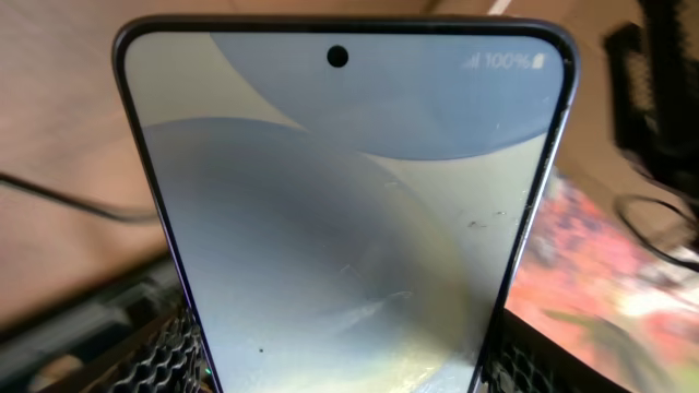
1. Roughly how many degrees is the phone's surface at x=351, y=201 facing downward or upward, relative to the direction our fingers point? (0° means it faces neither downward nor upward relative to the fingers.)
down by 1 degree
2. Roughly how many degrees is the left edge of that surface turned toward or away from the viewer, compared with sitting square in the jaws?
0 degrees
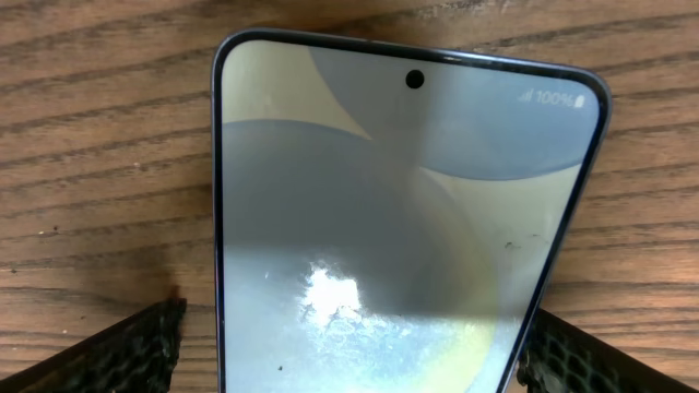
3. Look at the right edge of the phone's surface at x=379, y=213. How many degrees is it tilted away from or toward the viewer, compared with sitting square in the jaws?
toward by 1 degree
